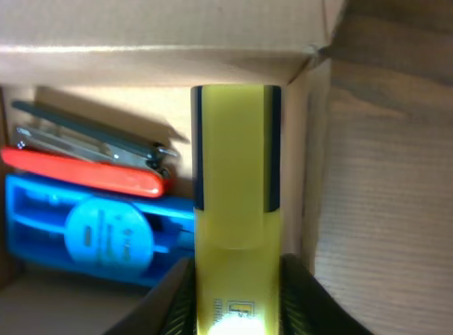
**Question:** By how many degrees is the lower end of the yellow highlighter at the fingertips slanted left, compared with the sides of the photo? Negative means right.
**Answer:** 1

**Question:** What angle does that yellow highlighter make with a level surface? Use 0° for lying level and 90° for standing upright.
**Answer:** 6 degrees

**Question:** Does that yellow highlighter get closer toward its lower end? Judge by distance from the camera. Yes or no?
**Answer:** no

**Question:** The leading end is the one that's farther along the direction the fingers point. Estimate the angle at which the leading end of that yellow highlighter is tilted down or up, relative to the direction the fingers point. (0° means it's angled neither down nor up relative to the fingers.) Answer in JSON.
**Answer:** {"direction": "up", "degrees": 71}

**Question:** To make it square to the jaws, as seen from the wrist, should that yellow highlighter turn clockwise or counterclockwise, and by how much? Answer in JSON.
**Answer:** {"turn": "none", "degrees": 0}

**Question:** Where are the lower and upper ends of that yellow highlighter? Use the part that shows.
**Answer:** (237,334) and (240,85)

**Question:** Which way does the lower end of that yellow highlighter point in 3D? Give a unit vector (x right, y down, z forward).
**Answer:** [-0.01, 1.00, 0.10]

